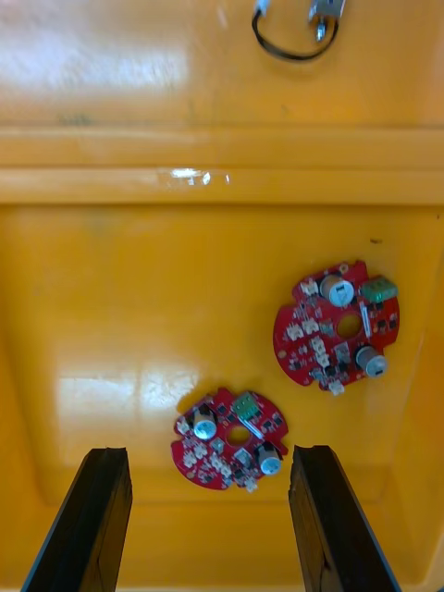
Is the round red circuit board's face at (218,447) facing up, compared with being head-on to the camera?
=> No
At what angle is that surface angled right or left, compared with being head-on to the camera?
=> 11° right
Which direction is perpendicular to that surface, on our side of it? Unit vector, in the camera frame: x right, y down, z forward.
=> (0.16, 0.29, -0.94)
